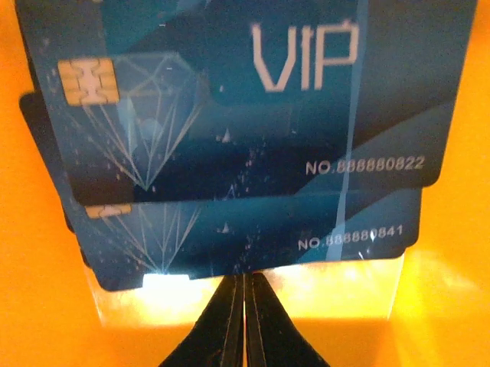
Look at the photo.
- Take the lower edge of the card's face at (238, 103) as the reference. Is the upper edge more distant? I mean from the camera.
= No.
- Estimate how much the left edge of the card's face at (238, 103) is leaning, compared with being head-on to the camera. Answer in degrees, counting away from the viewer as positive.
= 2
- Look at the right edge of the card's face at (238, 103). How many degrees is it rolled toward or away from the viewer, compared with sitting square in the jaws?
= Toward by 1 degree.
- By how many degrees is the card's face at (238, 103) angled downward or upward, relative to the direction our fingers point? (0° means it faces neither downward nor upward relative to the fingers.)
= 0 degrees.
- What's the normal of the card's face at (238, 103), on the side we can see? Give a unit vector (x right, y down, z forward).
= [-0.01, 0.44, -0.90]
